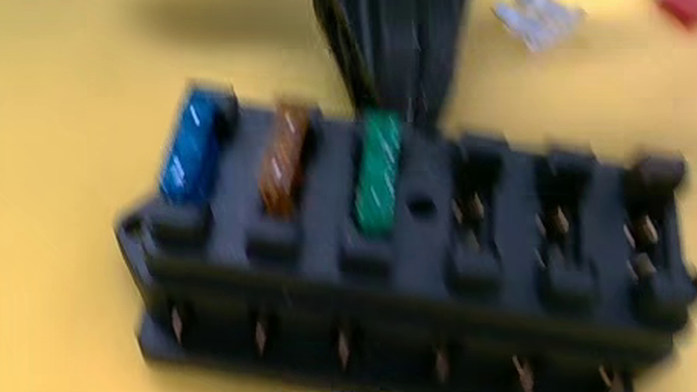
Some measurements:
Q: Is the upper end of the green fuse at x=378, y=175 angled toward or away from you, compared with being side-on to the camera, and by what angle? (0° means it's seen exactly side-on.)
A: Away from me by 42 deg
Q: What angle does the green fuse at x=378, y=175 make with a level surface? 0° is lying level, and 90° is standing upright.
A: 0 deg
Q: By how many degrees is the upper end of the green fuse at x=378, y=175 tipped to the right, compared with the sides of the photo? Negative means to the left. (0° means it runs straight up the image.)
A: 7
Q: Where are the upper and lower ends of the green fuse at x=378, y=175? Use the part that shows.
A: x=385, y=112 and x=371, y=234
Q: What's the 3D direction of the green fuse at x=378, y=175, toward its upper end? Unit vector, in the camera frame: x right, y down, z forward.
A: [0.10, -0.77, 0.64]
